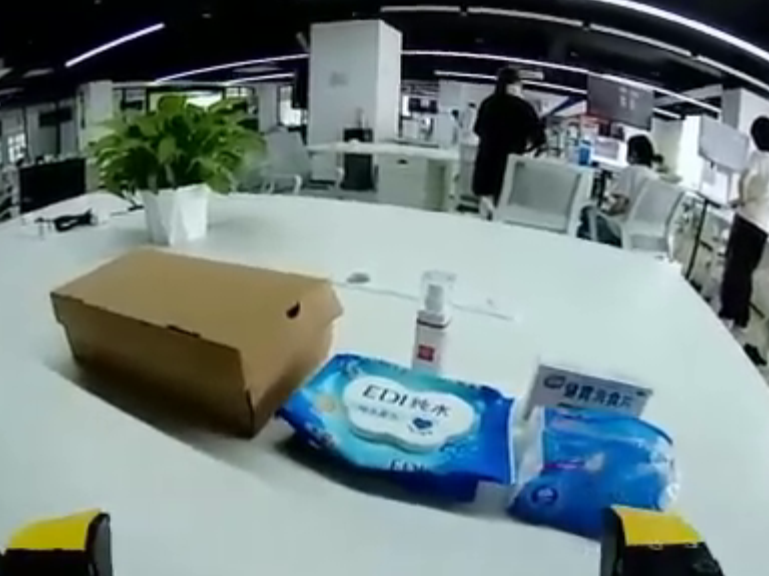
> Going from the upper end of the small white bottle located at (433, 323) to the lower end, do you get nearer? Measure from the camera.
no
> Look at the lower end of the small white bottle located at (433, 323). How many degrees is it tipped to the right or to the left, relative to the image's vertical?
left by 8 deg
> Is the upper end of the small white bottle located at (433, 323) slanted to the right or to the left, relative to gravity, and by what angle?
0 deg
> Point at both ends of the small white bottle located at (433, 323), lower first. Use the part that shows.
(425, 372) and (439, 273)
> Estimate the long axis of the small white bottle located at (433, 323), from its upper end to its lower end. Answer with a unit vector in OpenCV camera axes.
[-0.09, 0.96, 0.27]
